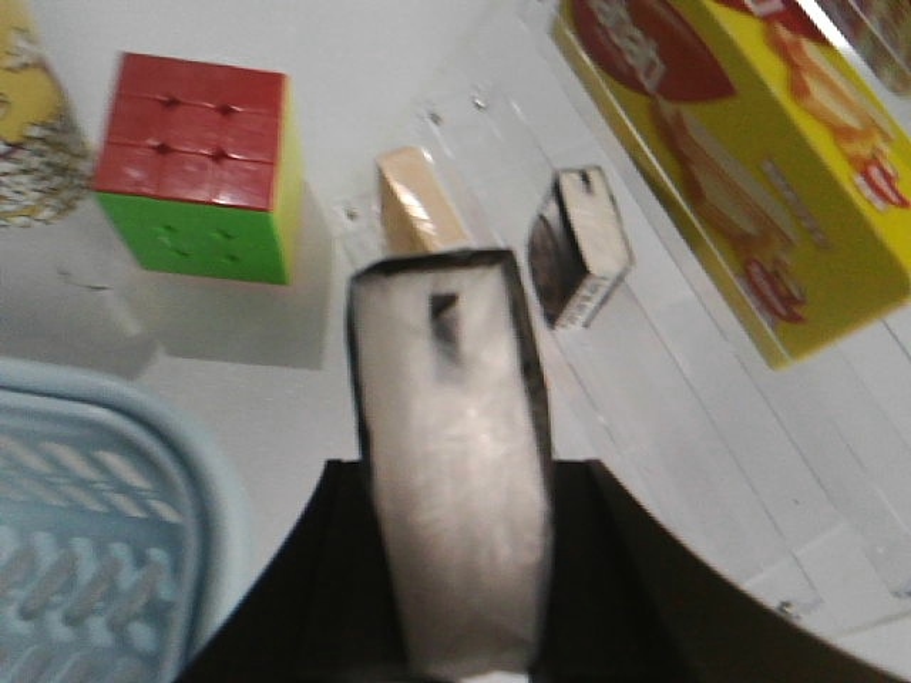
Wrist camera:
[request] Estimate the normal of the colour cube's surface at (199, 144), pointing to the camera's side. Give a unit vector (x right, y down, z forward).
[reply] x=0.17, y=-0.33, z=-0.93
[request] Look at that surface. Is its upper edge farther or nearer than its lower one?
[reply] farther
